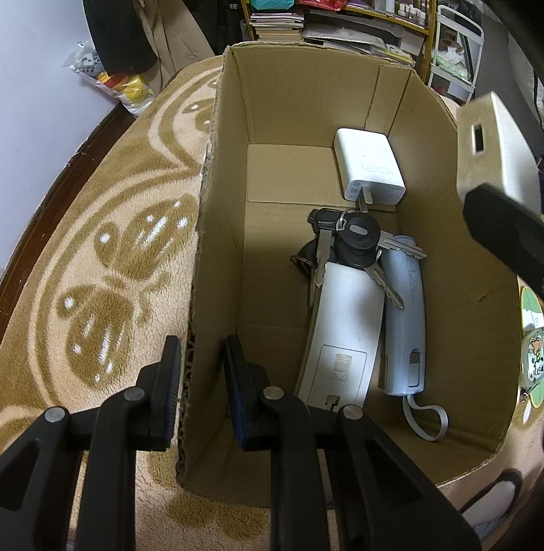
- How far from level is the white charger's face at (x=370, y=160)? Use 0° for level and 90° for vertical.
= 3 degrees.
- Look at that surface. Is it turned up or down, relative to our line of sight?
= Up.
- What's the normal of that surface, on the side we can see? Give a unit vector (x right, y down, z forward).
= (0.00, -0.32, -0.95)
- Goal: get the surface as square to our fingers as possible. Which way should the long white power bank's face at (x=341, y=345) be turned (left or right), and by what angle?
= Turn it 15 degrees right.
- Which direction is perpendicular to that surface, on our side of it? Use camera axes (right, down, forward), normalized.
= (0.05, -0.23, -0.97)
